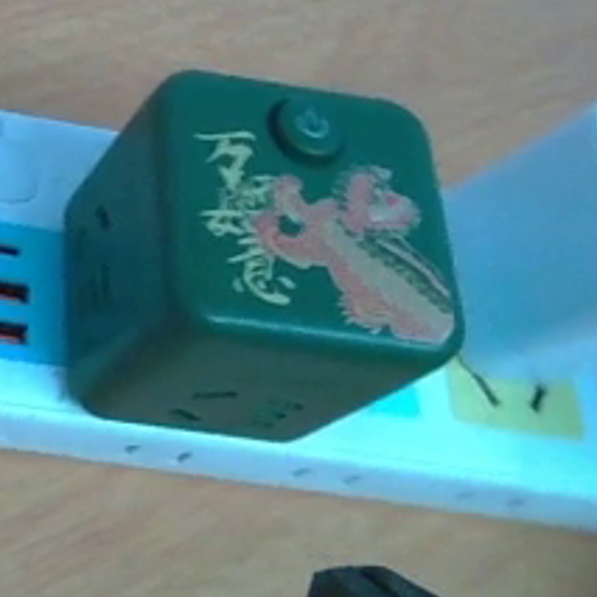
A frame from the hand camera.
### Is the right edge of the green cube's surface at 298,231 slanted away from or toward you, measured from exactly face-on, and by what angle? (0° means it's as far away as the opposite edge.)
away by 33 degrees

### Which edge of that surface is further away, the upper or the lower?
upper

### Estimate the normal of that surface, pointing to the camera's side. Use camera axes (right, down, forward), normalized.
[0.49, -0.38, -0.78]

